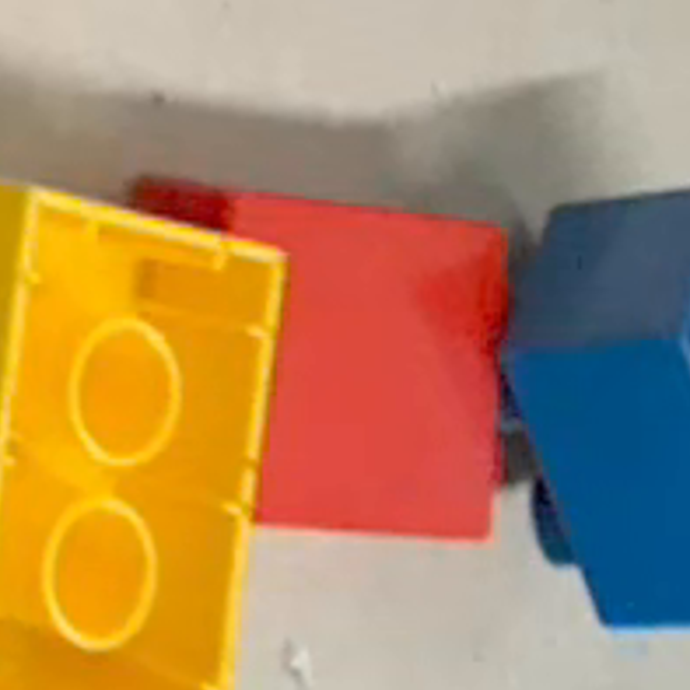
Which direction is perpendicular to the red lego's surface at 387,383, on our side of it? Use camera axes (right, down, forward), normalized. (0.68, 0.11, -0.73)
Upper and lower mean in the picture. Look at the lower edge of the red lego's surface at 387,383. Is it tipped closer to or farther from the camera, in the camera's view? farther
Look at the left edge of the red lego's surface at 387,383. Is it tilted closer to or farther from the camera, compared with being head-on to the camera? closer
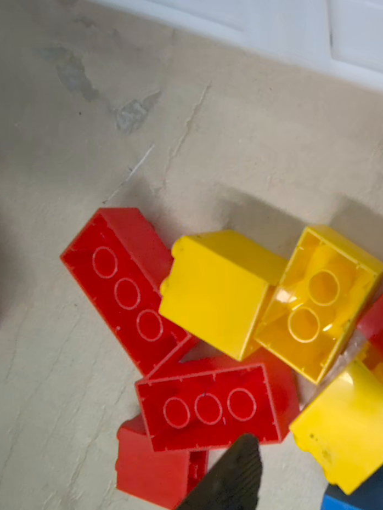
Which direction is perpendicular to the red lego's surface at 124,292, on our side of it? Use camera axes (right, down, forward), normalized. (-0.59, 0.11, -0.80)
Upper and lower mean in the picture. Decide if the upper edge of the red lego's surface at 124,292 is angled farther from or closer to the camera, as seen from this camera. closer
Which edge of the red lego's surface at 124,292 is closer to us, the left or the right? right
